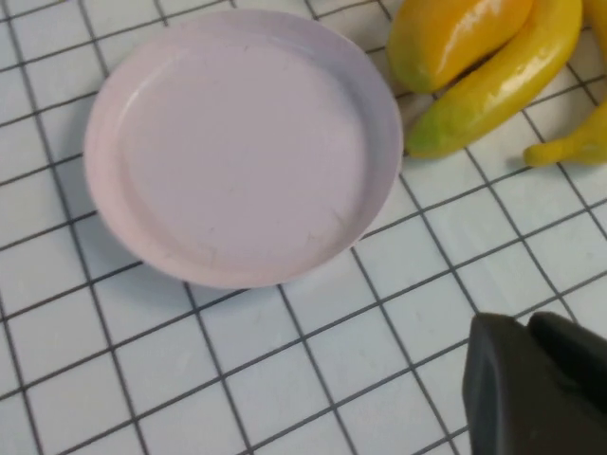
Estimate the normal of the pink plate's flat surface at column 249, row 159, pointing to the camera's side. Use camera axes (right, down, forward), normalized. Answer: x=0.05, y=-0.35, z=-0.94
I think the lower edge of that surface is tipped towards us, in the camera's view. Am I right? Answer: Yes
